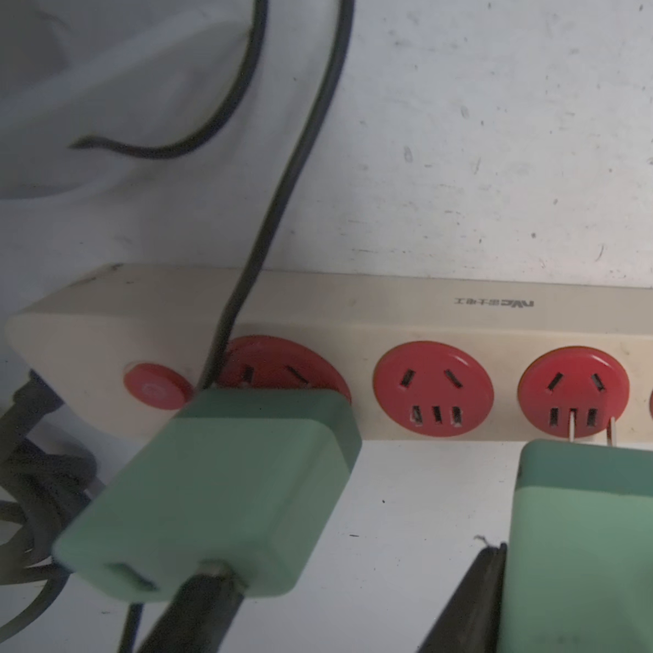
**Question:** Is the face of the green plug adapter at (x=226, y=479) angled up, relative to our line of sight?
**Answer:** yes

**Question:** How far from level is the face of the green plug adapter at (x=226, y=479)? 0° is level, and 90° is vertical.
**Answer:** 90 degrees

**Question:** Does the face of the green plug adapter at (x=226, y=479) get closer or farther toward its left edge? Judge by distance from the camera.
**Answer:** farther

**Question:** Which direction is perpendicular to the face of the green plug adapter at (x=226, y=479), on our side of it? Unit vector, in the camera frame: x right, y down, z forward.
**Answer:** x=-0.19, y=-0.81, z=-0.55

